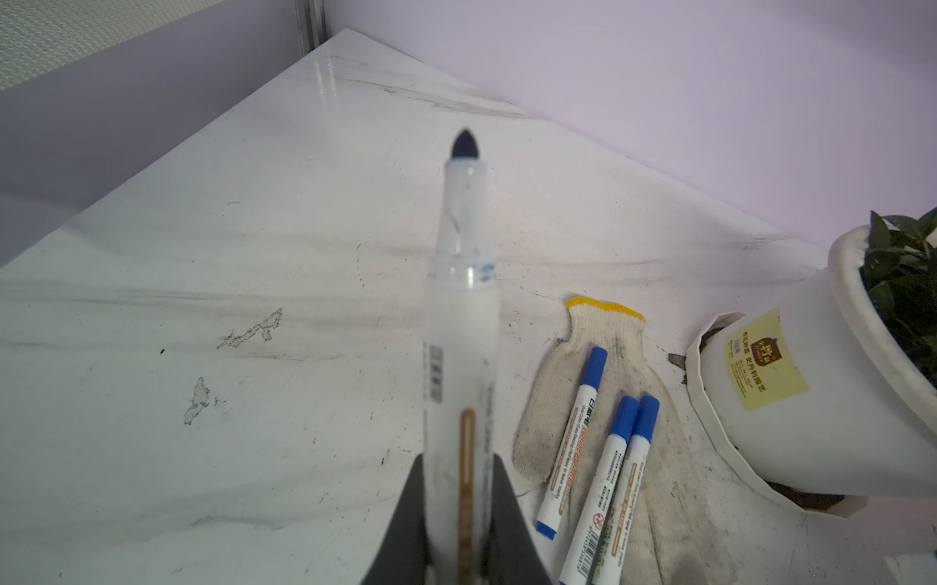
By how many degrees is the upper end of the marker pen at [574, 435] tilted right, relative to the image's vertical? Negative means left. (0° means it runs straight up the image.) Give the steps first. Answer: Ends: upper [600, 347]; lower [544, 535]
Result: 17
